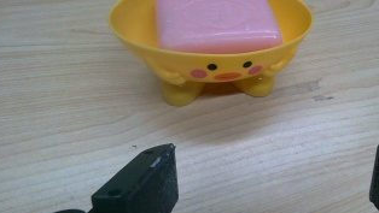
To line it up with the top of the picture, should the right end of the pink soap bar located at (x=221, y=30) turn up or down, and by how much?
turn it down by 1 deg

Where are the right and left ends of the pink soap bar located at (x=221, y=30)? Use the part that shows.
(x=282, y=30) and (x=157, y=31)

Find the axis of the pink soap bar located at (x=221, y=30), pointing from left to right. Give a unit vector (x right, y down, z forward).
[1.00, -0.08, -0.02]

